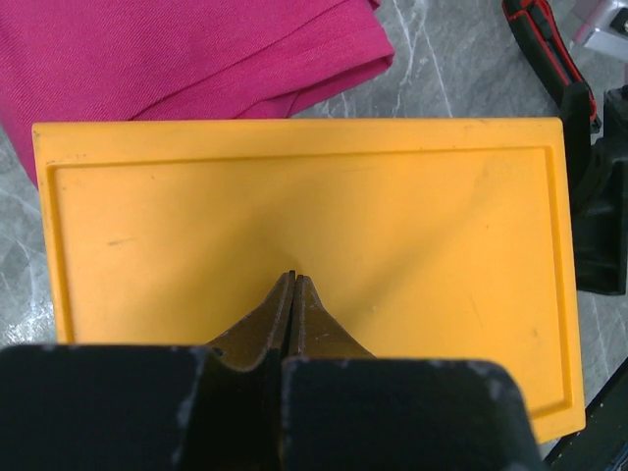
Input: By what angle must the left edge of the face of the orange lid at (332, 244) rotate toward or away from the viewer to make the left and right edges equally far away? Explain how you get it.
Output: Normal (right, down, forward): x=0.29, y=0.03, z=-0.96
Result: turn it away from the viewer by 19°
